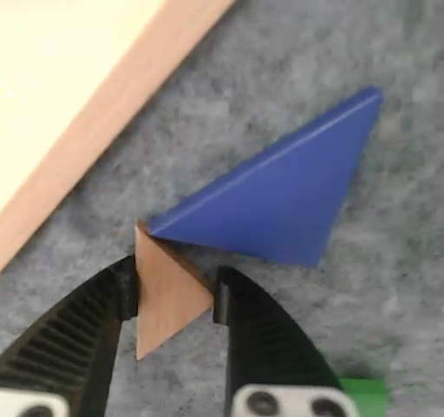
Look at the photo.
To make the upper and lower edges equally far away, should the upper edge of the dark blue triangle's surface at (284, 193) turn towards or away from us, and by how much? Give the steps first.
Normal (right, down, forward): [0.12, 0.46, -0.88]
Result: turn it 26° away from us
